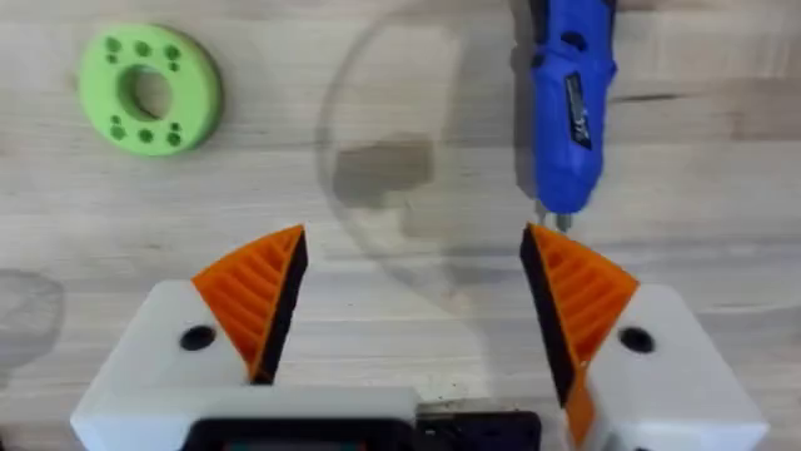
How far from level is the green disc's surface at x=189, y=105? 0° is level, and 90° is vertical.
1 deg
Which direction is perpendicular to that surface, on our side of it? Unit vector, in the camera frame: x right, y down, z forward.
x=-0.02, y=0.32, z=-0.95
